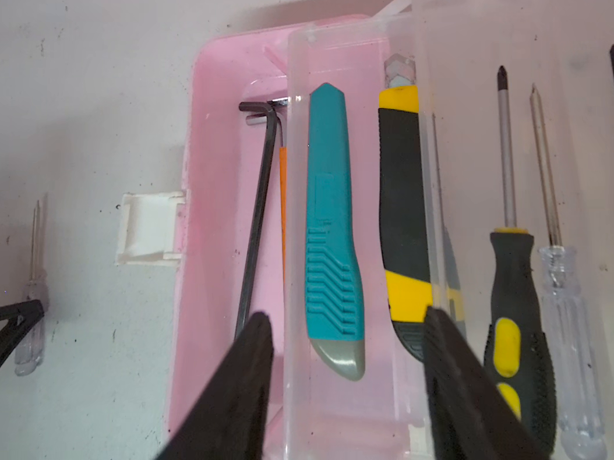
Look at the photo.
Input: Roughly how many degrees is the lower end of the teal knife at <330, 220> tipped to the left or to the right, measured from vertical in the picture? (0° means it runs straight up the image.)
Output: 2° right
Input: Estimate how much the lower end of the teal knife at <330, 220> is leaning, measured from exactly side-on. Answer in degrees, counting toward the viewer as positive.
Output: 5
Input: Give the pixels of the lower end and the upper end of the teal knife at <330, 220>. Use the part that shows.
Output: <335, 382> and <325, 83>
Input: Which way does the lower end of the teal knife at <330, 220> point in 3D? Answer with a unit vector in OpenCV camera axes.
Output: x=0.03, y=1.00, z=-0.05
